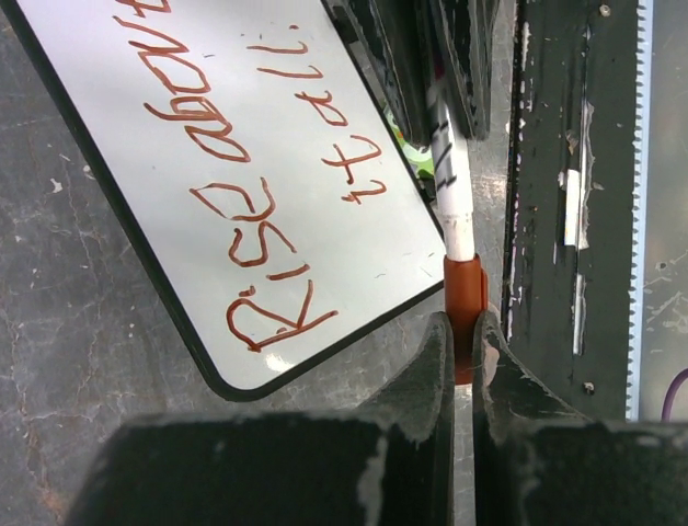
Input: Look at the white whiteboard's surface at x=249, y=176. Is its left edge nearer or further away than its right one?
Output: nearer
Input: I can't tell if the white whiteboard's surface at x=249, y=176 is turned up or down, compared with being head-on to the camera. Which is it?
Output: up
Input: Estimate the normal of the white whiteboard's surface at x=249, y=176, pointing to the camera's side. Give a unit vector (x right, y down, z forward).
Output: x=0.56, y=-0.35, z=-0.75
